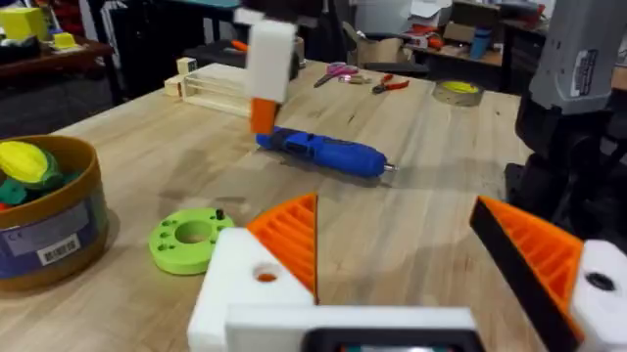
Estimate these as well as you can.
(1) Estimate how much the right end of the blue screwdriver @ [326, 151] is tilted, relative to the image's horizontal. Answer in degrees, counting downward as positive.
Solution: 15
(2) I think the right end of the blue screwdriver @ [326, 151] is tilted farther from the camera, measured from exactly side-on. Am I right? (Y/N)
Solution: N
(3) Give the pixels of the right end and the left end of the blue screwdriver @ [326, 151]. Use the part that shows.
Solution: [396, 170] and [257, 133]
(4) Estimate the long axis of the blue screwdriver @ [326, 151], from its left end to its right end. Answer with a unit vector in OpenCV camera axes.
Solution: x=0.89, y=0.27, z=-0.37
